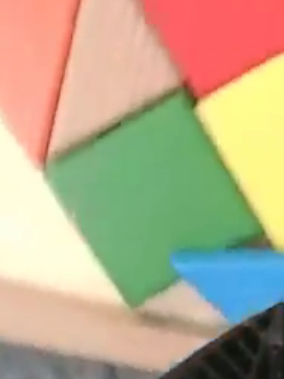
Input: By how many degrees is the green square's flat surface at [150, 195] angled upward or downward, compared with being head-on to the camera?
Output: downward by 9°
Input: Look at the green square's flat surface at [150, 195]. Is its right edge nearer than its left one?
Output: yep
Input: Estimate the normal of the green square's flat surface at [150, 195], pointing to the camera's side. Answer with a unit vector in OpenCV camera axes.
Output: x=-0.19, y=0.15, z=-0.97
